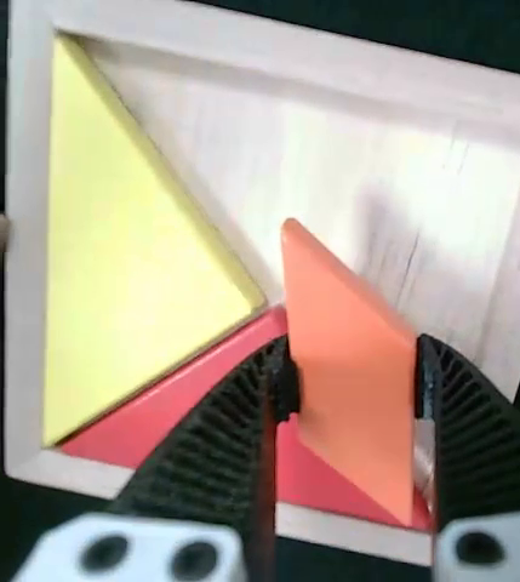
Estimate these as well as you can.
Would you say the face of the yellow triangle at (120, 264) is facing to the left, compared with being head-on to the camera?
yes

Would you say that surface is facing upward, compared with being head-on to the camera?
no

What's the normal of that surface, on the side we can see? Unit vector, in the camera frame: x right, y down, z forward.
(-0.21, 0.29, -0.93)

